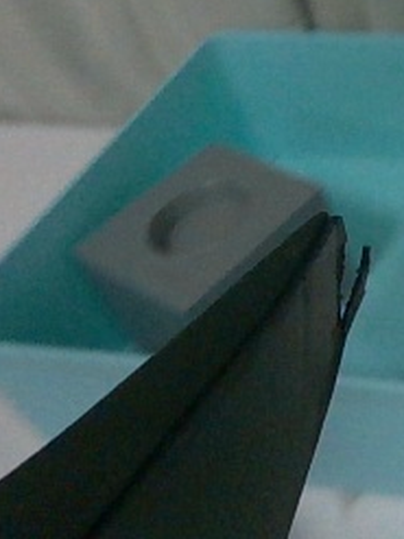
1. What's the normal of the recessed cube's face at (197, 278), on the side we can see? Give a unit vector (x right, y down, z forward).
(-0.35, -0.67, -0.66)
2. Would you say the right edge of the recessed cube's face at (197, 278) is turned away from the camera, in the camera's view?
No
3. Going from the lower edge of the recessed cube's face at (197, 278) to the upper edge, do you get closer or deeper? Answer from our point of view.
Deeper
